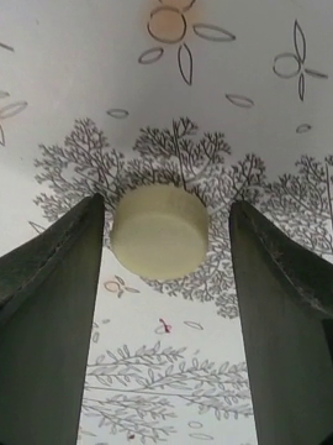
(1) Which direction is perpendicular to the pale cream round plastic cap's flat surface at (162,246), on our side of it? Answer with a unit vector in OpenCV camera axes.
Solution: (-0.08, 0.68, -0.73)
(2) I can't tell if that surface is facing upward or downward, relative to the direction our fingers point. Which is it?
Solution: upward
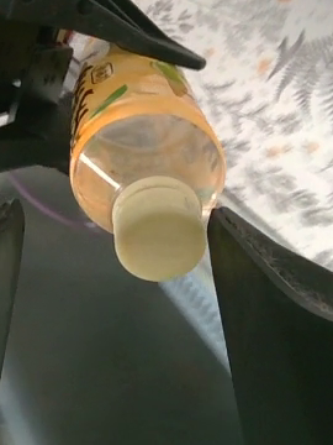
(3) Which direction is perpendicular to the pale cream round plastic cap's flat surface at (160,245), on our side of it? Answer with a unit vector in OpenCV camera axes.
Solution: (0.08, 0.38, -0.92)
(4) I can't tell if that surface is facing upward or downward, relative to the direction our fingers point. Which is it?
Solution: upward
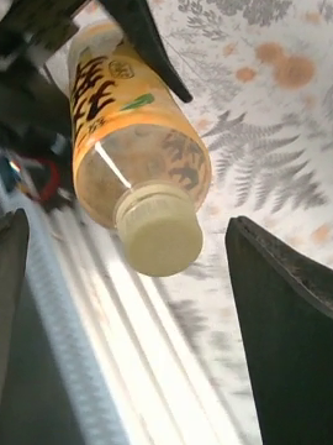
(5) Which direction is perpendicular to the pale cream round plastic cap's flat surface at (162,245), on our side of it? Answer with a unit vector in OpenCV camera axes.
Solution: (0.21, 0.46, -0.86)
